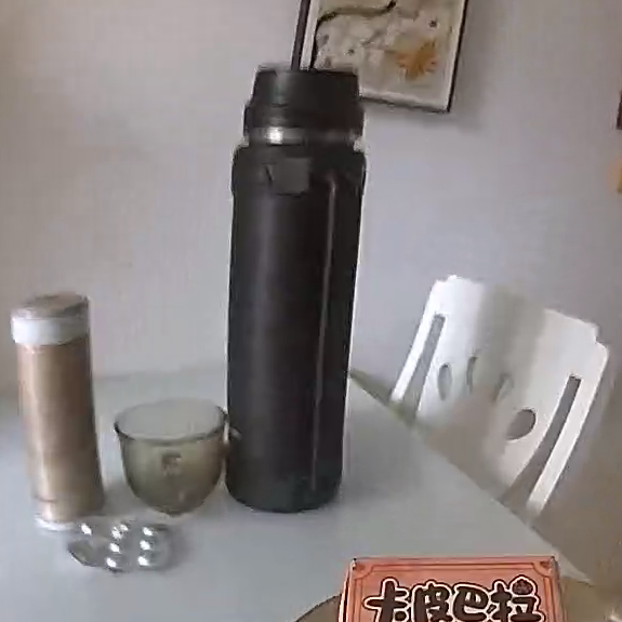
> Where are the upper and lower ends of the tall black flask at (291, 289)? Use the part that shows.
(303, 68) and (291, 512)
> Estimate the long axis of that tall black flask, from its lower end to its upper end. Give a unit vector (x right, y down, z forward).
x=0.02, y=-0.98, z=-0.17
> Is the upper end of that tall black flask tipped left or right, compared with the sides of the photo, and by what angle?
Right by 2 degrees
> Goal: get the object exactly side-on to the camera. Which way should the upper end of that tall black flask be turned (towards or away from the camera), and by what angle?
Turn it away from the camera by 9 degrees
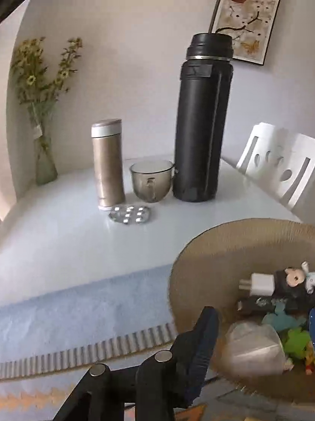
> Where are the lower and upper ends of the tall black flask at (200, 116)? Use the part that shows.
(192, 201) and (216, 33)
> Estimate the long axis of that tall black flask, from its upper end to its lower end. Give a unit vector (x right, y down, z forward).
x=0.04, y=0.90, z=0.44
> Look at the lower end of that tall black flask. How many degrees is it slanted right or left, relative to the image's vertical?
Left by 8 degrees
